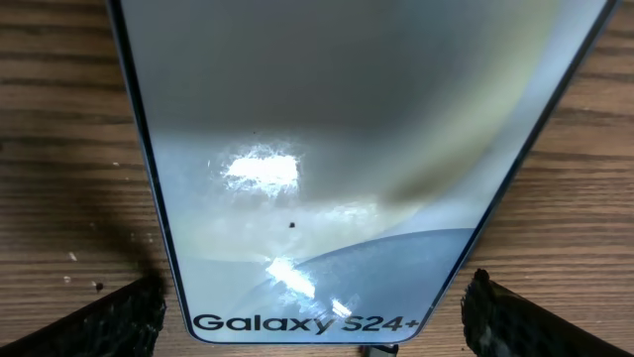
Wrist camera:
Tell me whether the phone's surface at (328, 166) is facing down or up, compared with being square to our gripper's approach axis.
down
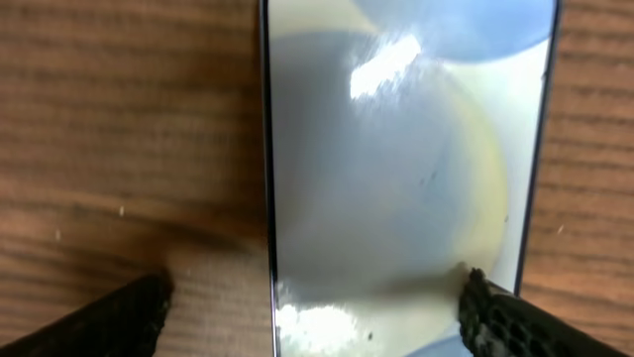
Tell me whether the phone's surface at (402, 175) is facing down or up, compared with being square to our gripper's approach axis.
up
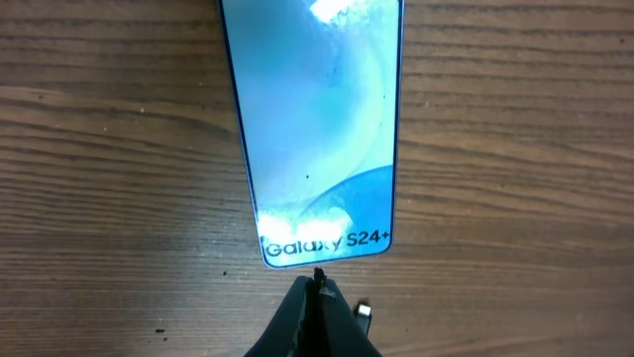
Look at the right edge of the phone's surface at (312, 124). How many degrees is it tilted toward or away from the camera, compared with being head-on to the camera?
7° away
